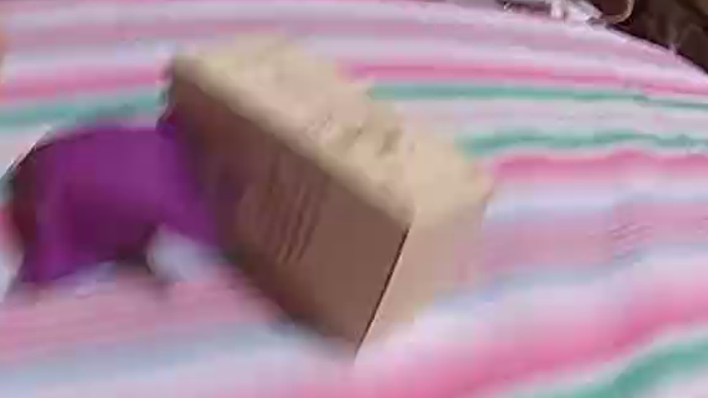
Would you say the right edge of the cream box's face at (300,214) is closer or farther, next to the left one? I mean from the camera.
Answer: Closer.
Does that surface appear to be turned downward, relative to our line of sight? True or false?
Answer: True.
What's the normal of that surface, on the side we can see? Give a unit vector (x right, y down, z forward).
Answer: (-0.57, 0.24, -0.79)
